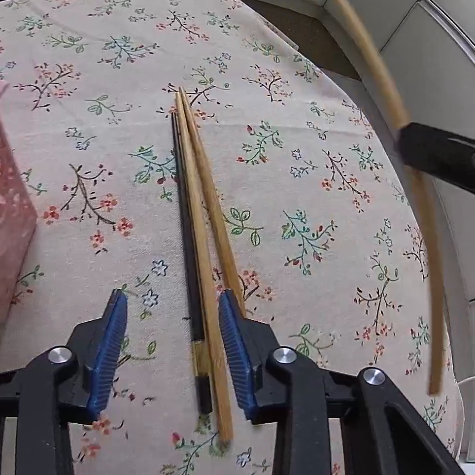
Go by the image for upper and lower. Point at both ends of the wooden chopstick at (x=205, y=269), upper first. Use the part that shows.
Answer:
(x=177, y=94) and (x=226, y=443)
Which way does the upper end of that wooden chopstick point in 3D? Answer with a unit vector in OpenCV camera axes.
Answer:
x=-0.18, y=-0.94, z=0.30
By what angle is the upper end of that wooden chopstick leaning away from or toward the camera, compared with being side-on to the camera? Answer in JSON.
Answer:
{"direction": "away", "degrees": 18}
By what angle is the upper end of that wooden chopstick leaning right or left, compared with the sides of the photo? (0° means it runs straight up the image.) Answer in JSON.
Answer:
{"direction": "left", "degrees": 8}
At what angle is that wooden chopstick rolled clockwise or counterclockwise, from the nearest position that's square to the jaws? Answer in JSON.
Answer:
{"direction": "counterclockwise", "degrees": 8}
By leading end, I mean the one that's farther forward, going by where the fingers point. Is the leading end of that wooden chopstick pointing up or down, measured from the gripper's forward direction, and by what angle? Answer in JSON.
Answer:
{"direction": "up", "degrees": 53}
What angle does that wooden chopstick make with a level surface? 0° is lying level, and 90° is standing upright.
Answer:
0°.
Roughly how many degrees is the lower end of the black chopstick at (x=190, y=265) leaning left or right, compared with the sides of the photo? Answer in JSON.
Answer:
{"direction": "right", "degrees": 6}
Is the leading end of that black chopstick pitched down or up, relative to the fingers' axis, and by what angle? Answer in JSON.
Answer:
{"direction": "up", "degrees": 52}
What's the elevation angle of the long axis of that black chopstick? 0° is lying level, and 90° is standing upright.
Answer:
1°.
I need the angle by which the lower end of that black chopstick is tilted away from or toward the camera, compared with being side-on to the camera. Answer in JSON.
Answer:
{"direction": "toward", "degrees": 19}
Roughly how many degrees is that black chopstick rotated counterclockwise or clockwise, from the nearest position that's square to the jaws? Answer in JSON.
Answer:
{"direction": "counterclockwise", "degrees": 7}
